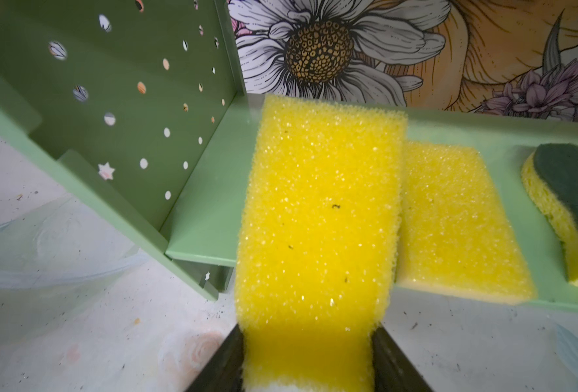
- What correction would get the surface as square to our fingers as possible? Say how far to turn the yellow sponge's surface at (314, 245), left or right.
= turn it right by 3°
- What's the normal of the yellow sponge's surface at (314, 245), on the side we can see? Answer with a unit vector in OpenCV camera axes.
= [-0.11, -0.25, -0.96]
